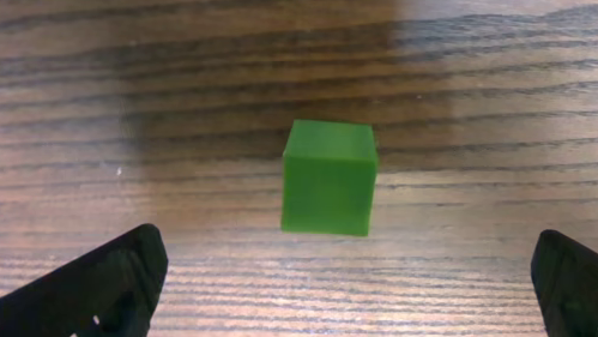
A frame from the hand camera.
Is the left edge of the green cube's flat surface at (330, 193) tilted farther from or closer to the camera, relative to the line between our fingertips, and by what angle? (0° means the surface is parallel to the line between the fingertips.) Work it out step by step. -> Normal (right, down, forward): [-0.08, 0.38, -0.92]
Line between the fingertips: [0.99, 0.03, -0.13]
Result: closer by 3°
